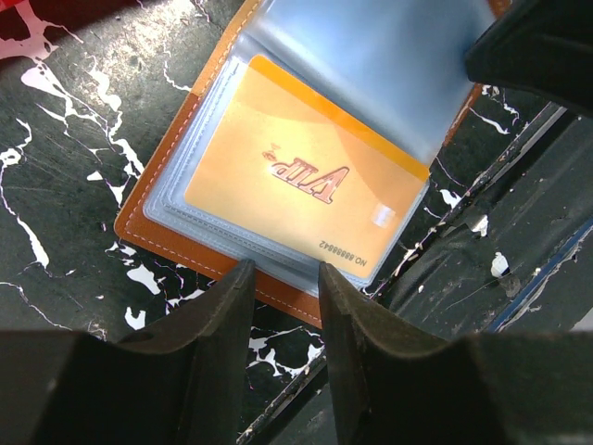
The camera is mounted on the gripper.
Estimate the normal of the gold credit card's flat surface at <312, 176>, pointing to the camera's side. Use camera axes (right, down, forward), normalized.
x=0.30, y=0.33, z=-0.89
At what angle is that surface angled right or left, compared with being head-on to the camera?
Right by 20°.
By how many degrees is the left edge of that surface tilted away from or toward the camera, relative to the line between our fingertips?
Toward the camera by 16°.
